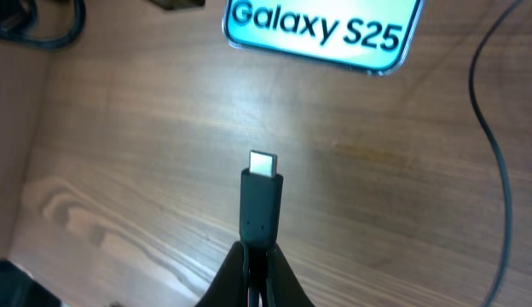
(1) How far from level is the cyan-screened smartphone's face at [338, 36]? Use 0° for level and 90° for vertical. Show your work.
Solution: Normal (right, down, forward): x=-0.21, y=0.08, z=-0.97
Up: x=-0.41, y=-0.11, z=-0.91
Result: 16 degrees
